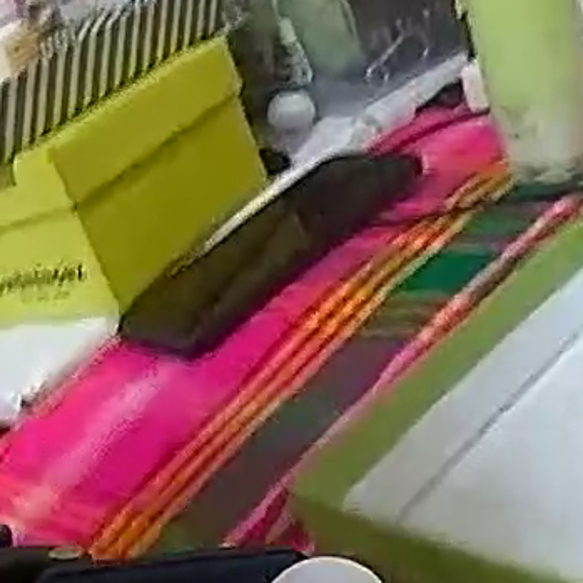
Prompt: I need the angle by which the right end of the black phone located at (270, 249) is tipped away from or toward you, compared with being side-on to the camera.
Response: 19° away from me

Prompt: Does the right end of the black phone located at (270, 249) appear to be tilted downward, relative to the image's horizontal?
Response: No

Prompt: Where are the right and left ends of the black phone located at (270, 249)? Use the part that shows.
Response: (414, 150) and (133, 354)

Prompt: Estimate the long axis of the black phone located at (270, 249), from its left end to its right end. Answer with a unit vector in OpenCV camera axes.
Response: [0.77, -0.56, 0.31]

